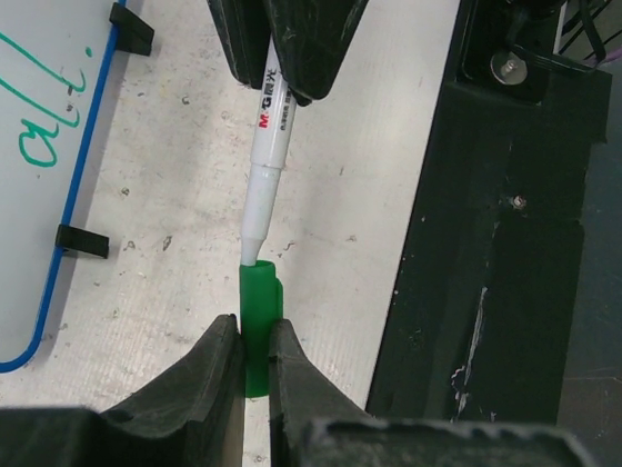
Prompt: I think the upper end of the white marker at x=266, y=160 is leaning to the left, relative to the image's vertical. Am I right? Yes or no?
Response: no

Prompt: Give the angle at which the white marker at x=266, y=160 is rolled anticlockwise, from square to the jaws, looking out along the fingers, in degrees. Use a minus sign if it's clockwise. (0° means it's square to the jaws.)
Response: -11

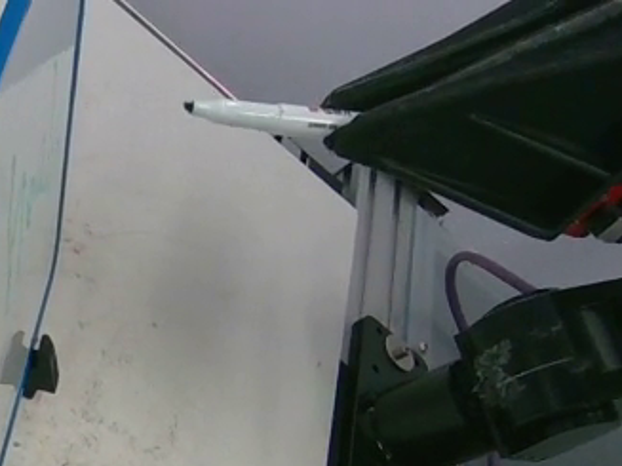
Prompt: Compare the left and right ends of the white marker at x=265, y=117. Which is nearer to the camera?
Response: left

